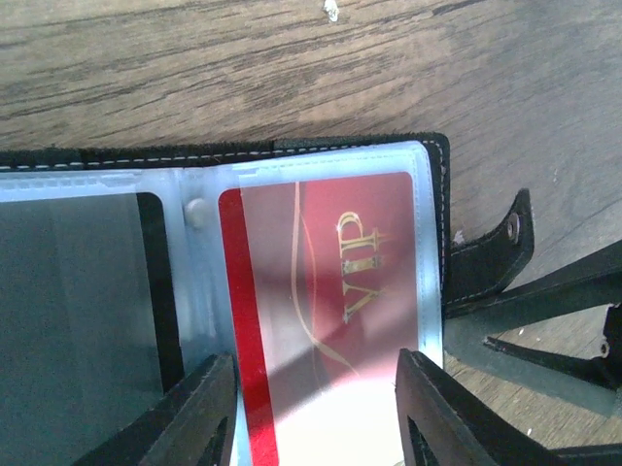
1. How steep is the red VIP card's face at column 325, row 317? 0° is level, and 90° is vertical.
1 deg
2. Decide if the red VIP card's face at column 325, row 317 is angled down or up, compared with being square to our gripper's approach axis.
up
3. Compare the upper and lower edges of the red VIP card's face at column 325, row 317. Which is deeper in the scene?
the lower edge
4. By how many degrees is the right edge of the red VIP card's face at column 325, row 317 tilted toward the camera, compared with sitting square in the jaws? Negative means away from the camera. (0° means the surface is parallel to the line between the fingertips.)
-28
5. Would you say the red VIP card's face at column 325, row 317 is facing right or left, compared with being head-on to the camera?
right
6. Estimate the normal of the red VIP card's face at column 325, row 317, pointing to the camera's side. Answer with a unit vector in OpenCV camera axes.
x=0.45, y=0.09, z=-0.89
